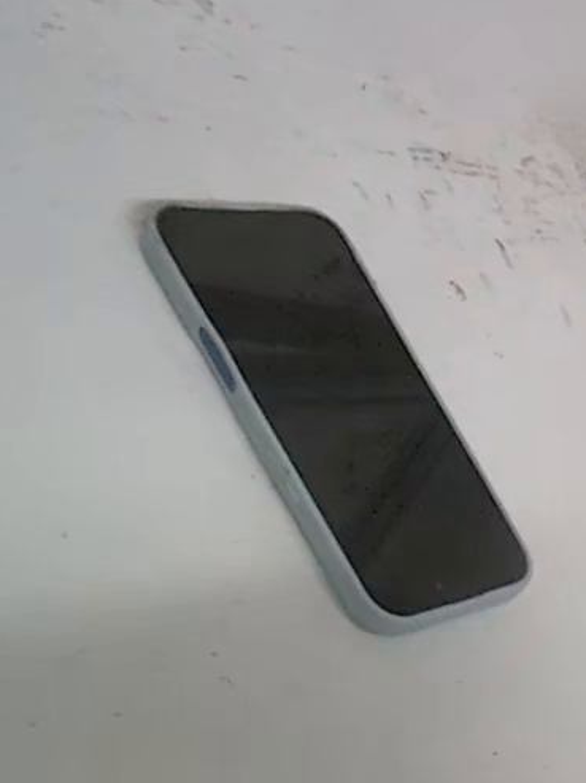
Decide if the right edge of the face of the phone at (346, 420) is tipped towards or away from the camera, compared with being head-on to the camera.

away from the camera

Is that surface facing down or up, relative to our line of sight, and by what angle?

40 deg up

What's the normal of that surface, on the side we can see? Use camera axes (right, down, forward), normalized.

x=0.36, y=-0.61, z=-0.71

